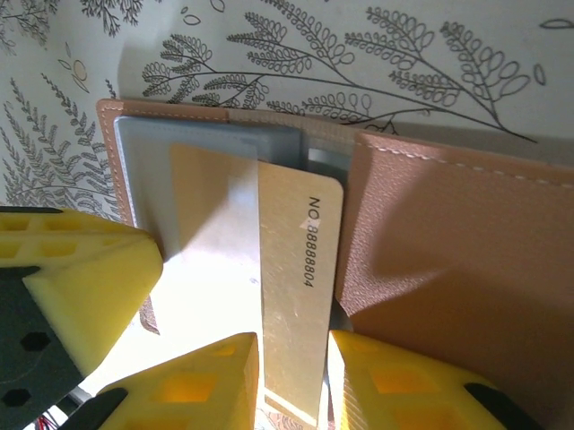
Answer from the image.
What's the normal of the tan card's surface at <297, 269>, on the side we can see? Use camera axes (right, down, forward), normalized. (-0.50, 0.37, -0.79)
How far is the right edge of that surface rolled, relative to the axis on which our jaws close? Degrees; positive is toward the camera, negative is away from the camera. 30
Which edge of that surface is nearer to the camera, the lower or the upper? Upper.
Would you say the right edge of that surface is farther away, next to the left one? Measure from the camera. No.
